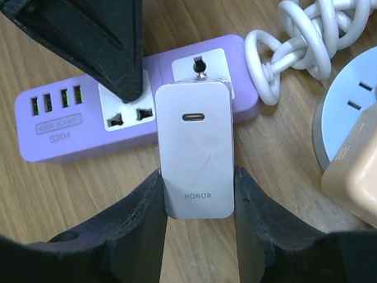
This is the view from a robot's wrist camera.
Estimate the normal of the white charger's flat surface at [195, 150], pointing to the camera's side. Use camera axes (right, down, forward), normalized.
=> (-0.08, 0.18, -0.98)
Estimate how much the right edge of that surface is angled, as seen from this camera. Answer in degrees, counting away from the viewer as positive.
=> -3
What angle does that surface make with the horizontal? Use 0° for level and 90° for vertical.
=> 19°
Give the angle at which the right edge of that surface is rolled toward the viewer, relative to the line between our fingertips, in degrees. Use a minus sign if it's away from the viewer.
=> 0
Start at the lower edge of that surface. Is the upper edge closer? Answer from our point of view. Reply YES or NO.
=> YES
